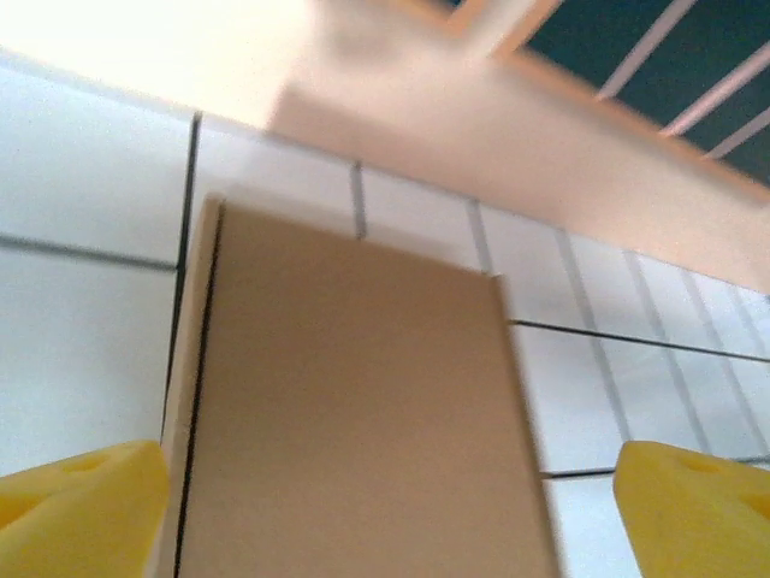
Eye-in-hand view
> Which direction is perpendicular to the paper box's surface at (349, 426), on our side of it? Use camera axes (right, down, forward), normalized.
(0.51, -0.43, -0.75)
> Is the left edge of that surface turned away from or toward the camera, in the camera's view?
Toward.
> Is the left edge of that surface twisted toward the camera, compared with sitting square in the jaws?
Yes.
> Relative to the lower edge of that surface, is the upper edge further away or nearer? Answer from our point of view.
Further away.
